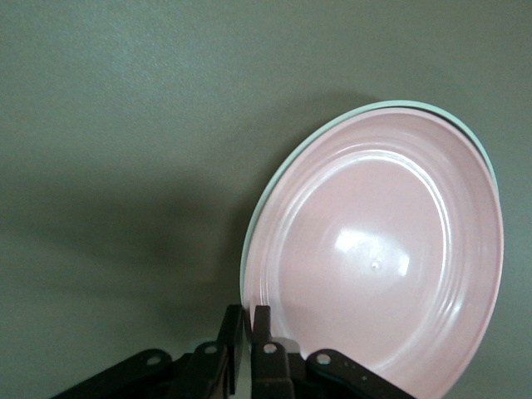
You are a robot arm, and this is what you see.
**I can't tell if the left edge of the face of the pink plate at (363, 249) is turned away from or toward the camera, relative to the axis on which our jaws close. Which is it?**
toward

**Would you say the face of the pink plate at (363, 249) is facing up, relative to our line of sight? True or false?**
false

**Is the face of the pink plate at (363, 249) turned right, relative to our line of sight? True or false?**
true

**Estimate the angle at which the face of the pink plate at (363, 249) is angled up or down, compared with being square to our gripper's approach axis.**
down by 4 deg

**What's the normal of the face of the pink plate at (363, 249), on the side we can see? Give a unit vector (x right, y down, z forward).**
(0.30, 0.13, -0.94)

